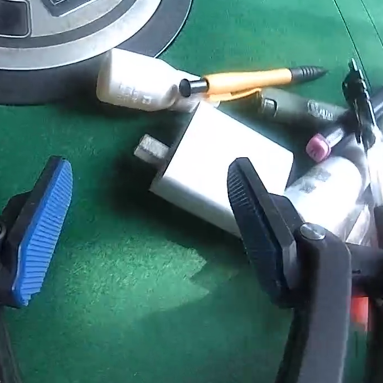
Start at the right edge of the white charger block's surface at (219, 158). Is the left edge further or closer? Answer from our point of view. Closer.
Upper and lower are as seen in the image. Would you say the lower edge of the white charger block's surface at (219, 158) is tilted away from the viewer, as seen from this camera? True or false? False.
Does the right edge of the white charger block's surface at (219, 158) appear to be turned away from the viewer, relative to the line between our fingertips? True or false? True.
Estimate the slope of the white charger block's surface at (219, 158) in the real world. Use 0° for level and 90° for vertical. 1 degree.
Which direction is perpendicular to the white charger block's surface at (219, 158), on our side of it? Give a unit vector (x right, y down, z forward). (0.35, -0.19, -0.91)
